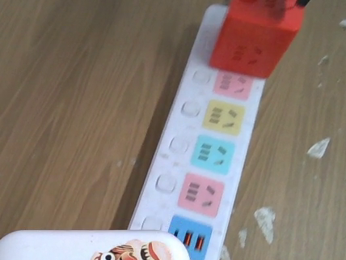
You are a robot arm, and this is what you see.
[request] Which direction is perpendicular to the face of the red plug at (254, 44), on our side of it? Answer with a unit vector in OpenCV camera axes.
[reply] (-0.27, 0.79, -0.55)
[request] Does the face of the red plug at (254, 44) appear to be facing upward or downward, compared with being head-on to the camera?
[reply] Down.
